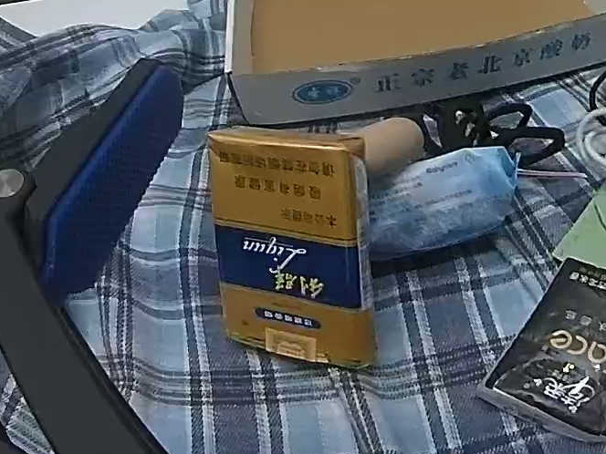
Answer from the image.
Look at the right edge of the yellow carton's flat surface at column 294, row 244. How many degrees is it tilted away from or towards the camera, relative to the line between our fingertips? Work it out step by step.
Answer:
Normal (right, down, forward): [-0.42, 0.34, -0.84]
Line between the fingertips: [0.98, 0.06, -0.18]
Result: Towards by 14 degrees.
